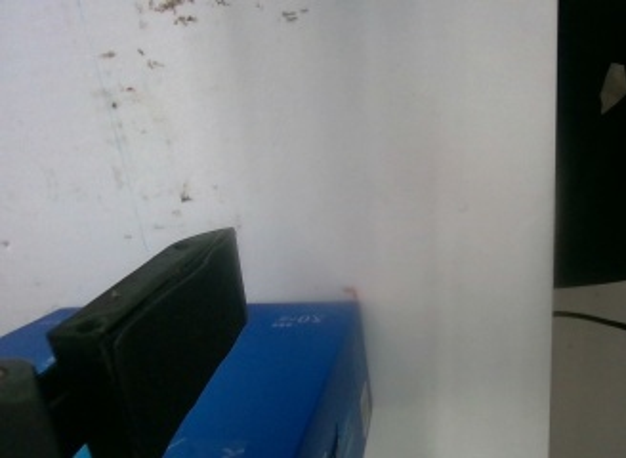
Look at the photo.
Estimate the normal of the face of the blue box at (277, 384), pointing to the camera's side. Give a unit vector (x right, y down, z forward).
x=-0.10, y=-0.96, z=-0.26
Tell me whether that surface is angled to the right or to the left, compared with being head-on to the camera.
left
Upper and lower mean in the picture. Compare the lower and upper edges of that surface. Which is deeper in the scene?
upper
